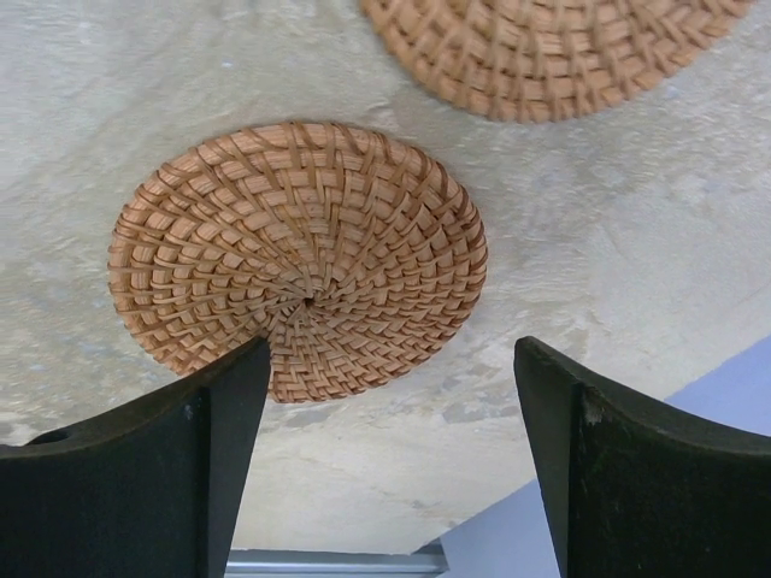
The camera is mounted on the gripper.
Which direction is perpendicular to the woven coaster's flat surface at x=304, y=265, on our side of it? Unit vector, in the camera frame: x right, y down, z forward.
(0.17, 0.64, -0.75)

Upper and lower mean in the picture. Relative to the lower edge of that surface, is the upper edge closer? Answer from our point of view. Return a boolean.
true

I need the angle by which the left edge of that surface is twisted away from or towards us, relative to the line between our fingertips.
towards by 10°

